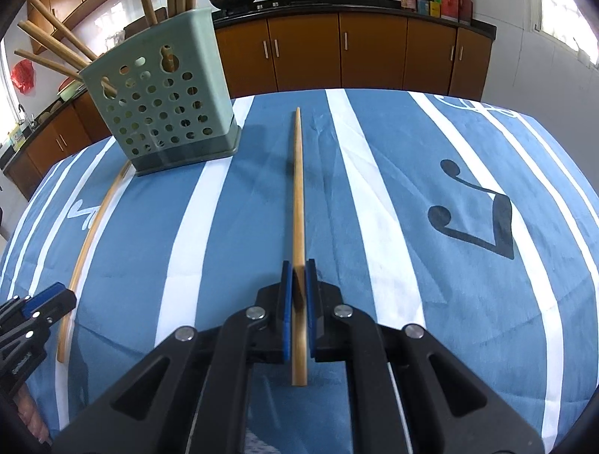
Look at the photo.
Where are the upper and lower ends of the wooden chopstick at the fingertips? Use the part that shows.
(x=297, y=107) and (x=301, y=386)

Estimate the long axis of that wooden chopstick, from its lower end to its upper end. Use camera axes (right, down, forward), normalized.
(-0.01, -0.81, 0.59)

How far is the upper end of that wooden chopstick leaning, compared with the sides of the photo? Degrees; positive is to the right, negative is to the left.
-1

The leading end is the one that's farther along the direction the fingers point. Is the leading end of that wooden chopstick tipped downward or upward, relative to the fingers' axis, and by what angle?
35 deg up

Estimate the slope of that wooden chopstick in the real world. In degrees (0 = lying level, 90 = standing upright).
1 deg

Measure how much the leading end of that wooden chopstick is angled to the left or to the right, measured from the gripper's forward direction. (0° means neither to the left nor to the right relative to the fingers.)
1 deg left

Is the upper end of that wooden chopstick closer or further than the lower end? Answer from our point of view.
further

